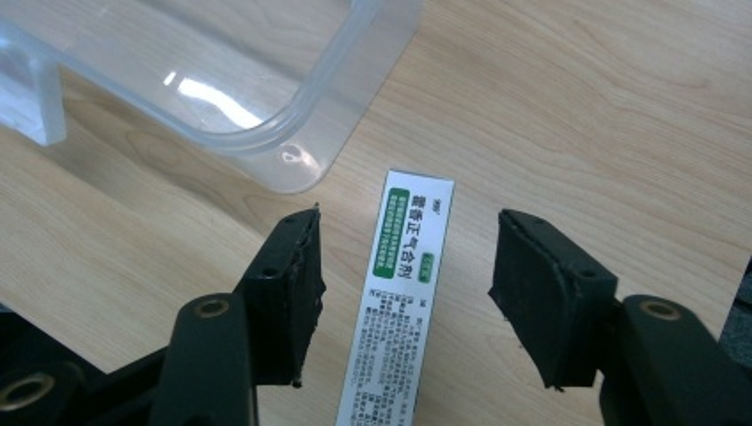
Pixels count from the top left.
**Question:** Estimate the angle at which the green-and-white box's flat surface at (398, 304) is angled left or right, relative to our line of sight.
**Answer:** 0°

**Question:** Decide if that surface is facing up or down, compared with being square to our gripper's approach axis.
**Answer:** Up

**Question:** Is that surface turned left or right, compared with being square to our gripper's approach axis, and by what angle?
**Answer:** 4° left

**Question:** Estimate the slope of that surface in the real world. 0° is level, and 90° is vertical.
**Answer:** 2°

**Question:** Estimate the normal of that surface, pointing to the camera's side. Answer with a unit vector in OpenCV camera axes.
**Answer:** x=-0.05, y=-0.18, z=-0.98

